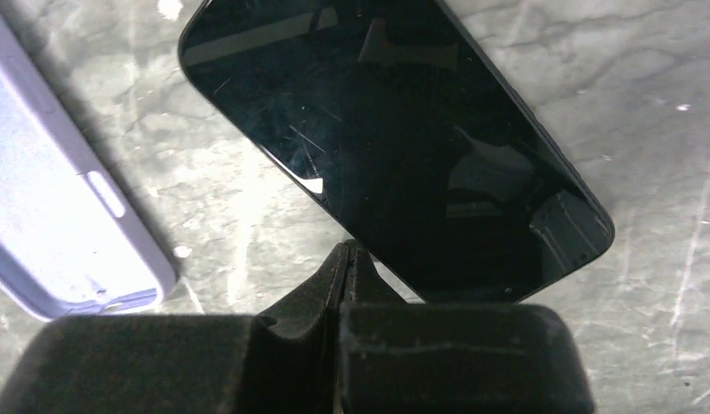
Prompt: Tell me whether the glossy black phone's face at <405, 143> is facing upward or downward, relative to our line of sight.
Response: Down.

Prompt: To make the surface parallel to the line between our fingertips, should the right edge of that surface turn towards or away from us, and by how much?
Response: Turn it away from us by 5°.

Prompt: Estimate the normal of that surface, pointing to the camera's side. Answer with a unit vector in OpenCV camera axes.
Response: [-0.11, 0.47, -0.87]

